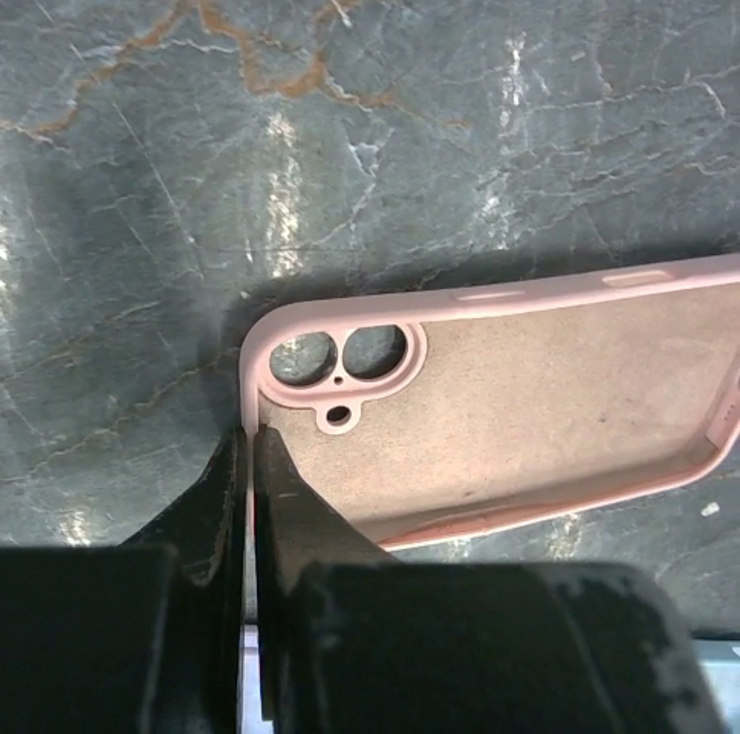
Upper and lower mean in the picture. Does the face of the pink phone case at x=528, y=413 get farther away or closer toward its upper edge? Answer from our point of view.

Closer

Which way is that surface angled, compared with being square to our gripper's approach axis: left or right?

Right

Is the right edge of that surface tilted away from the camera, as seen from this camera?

Yes

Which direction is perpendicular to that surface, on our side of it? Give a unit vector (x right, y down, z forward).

x=0.37, y=0.48, z=-0.80

